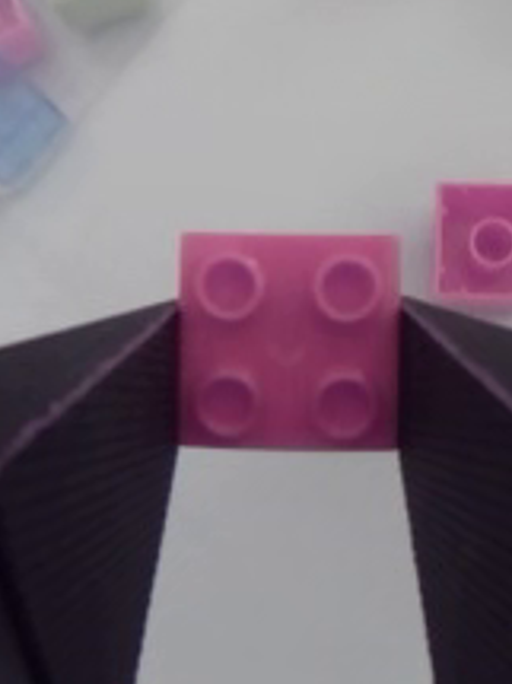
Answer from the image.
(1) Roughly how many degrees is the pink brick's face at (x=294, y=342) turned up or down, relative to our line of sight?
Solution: Down by 4°
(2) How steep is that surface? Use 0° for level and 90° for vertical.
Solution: 13°
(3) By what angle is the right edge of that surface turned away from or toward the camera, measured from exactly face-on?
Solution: Toward by 1°
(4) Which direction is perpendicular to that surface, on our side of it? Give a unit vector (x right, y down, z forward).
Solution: (-0.07, 0.07, -1.00)
